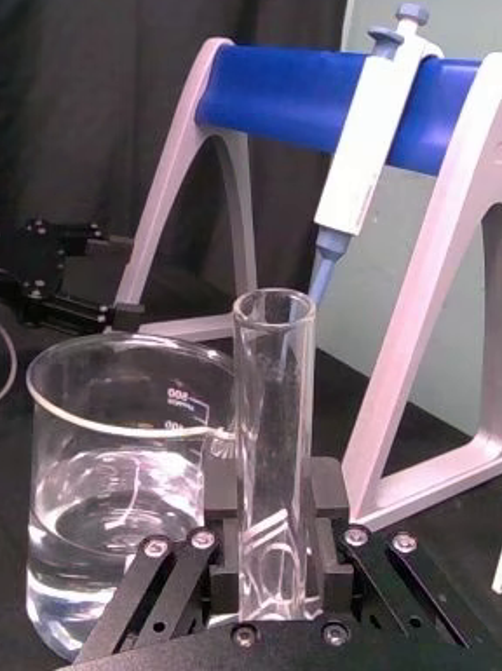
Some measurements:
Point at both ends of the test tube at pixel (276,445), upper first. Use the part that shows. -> (272,289) and (279,620)
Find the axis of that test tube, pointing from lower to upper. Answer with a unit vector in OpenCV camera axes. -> (-0.03, -0.93, -0.36)
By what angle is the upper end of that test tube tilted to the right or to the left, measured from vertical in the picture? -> left by 1 degree
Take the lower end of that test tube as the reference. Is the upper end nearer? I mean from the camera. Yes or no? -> yes
